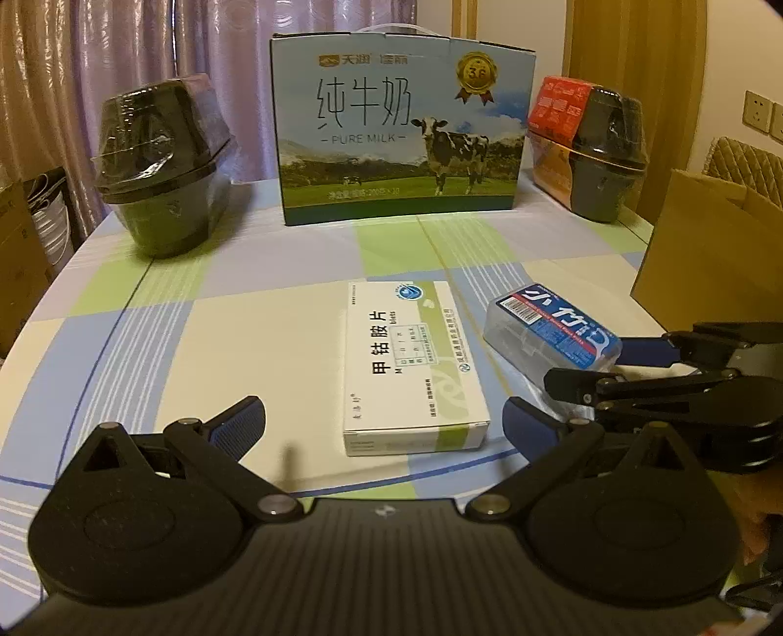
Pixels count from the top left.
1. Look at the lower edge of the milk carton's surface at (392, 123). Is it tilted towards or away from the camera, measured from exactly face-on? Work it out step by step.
Normal (right, down, forward): (0.24, 0.63, -0.74)
Result: Away.
